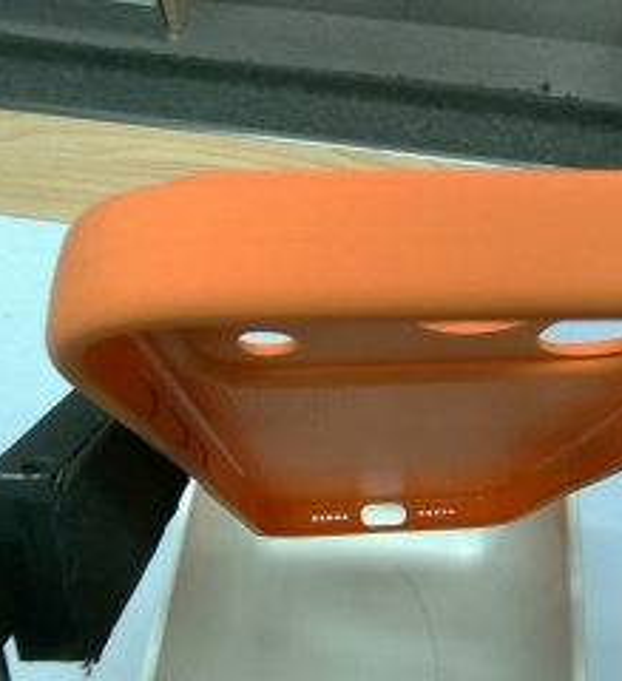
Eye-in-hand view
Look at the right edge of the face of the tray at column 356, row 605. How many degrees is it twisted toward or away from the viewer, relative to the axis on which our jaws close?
0 degrees.
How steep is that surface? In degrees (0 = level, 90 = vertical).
1 degree.
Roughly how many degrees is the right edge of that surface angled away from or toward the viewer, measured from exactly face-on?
1 degree toward the viewer.
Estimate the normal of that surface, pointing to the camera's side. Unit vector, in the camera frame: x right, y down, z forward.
[-0.08, -0.49, -0.87]
